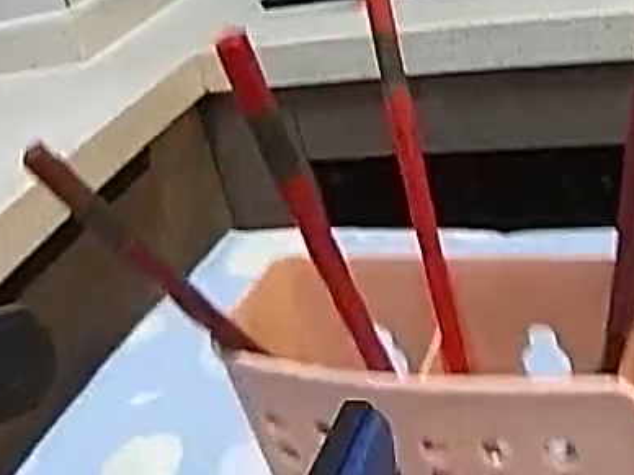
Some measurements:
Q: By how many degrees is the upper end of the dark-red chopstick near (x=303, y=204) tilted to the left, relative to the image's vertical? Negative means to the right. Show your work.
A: Ends: upper (x=227, y=30); lower (x=385, y=375)
Result: 25
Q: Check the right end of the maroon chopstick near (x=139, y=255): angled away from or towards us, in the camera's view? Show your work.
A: Ends: right (x=256, y=358); left (x=26, y=147)
Axis, left to right (right, down, forward): x=0.59, y=0.60, z=0.54
Result: Away from us
